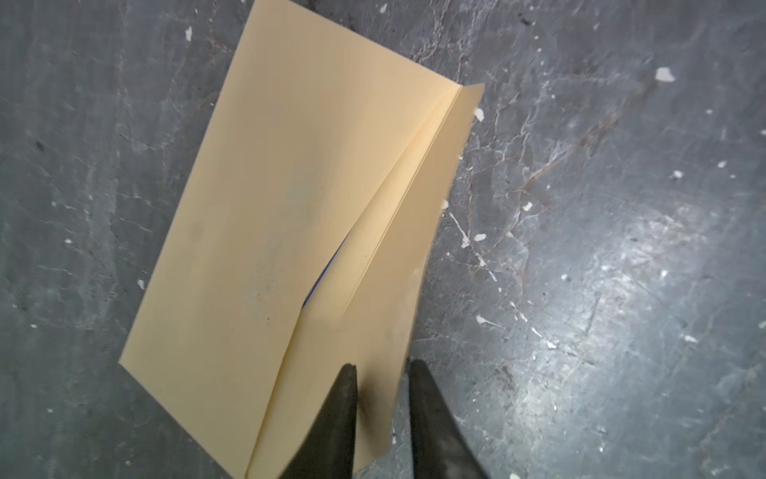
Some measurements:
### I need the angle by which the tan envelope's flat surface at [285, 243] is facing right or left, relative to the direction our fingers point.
18° left.

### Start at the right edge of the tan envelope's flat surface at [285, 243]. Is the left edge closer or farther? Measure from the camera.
Farther.

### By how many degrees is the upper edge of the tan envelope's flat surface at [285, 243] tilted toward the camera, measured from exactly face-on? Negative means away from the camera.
6

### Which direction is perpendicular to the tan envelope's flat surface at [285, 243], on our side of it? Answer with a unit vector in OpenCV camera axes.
(-0.27, 0.08, -0.96)

